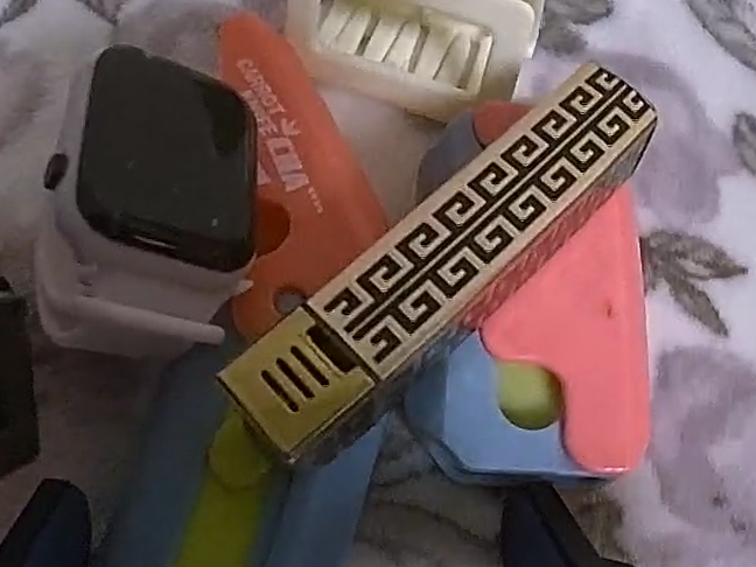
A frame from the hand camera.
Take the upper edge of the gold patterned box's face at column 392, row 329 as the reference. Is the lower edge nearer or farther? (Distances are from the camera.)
nearer

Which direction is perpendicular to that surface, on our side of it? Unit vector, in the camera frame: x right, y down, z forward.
x=0.07, y=-0.33, z=-0.94

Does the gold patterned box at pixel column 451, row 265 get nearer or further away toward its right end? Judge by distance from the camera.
further away

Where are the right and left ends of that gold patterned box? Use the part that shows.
column 639, row 92 and column 256, row 434

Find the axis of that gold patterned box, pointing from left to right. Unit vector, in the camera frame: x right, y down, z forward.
x=0.73, y=-0.63, z=0.28

